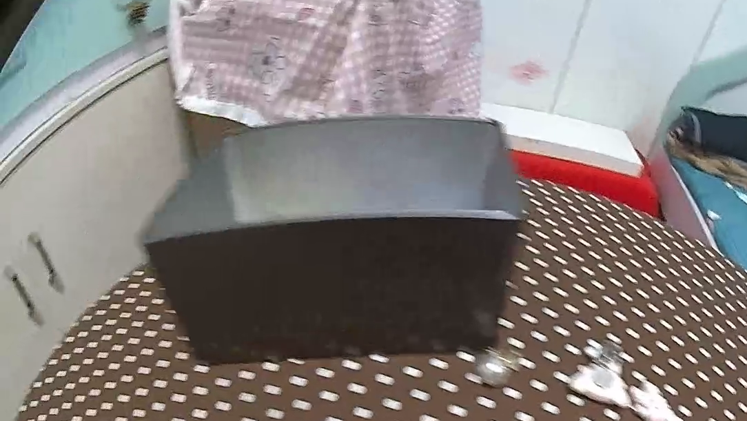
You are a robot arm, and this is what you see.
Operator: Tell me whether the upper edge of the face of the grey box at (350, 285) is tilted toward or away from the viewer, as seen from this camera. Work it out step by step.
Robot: Normal (right, down, forward): [-0.09, 0.53, -0.84]
Result: toward the viewer
